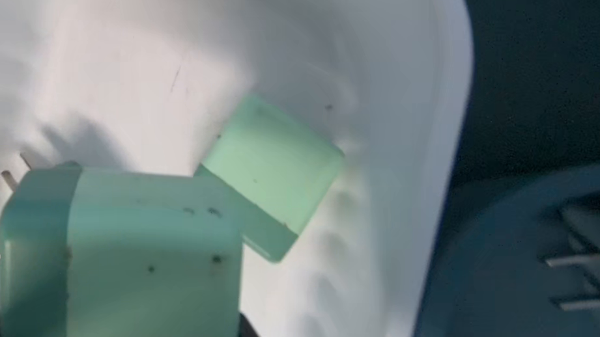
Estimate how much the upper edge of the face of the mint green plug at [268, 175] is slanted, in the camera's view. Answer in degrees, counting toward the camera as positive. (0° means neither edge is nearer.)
3
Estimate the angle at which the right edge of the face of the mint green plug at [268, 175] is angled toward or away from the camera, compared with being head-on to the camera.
Away by 8°
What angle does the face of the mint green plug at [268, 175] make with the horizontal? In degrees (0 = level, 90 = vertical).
2°
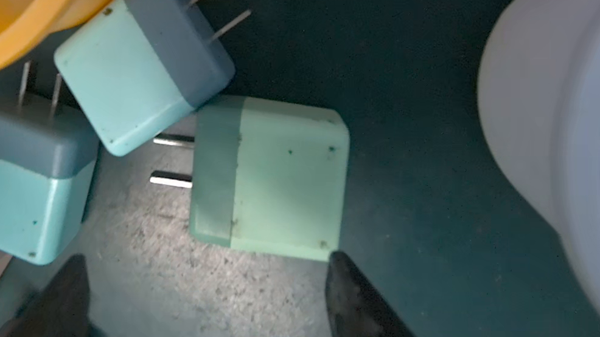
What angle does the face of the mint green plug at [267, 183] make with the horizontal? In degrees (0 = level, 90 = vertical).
0°
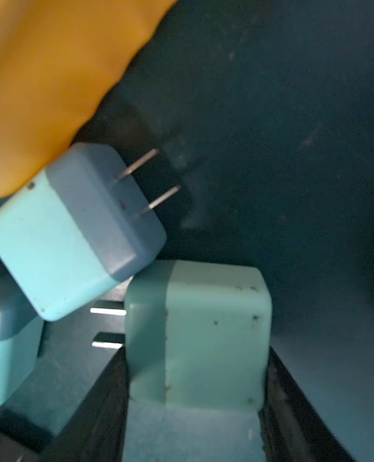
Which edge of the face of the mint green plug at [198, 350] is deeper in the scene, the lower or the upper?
Lower
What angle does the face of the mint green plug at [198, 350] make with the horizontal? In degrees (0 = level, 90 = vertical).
5°
